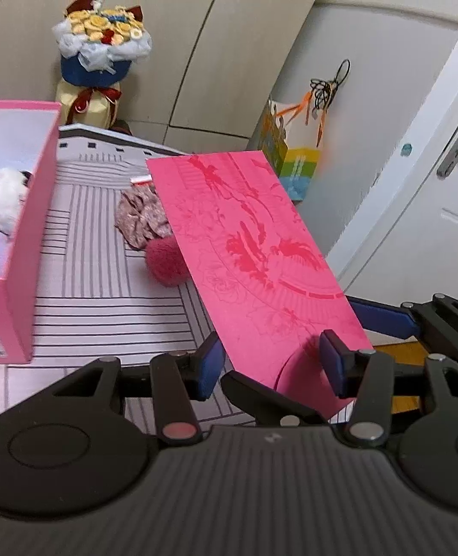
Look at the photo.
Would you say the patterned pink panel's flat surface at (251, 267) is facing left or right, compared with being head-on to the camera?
Right.

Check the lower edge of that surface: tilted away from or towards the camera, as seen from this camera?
Towards.

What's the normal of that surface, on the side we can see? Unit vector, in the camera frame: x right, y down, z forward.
[0.31, -0.44, -0.84]

